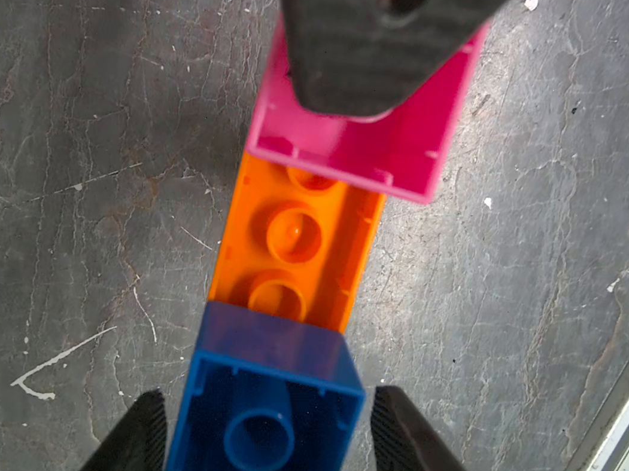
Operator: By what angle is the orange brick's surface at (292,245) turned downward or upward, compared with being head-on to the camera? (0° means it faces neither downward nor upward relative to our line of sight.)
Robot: Downward by 20°
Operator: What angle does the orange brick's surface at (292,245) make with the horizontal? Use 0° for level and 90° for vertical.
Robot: 3°
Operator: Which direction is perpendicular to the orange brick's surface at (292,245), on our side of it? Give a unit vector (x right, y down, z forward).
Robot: [0.13, 0.32, -0.94]
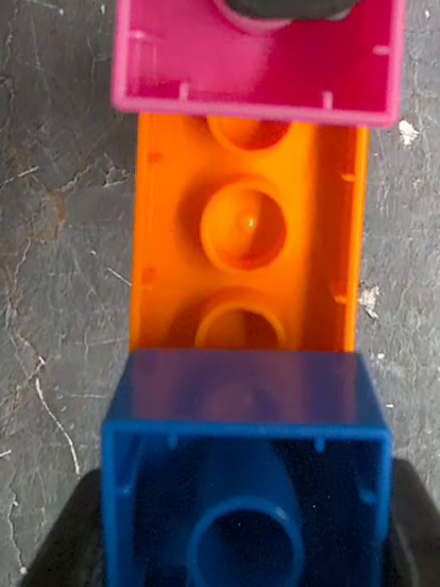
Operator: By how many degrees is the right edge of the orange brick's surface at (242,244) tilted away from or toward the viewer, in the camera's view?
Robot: Toward the viewer by 3°
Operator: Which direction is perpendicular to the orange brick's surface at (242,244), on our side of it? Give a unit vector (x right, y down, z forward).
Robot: [-0.08, 0.34, -0.94]
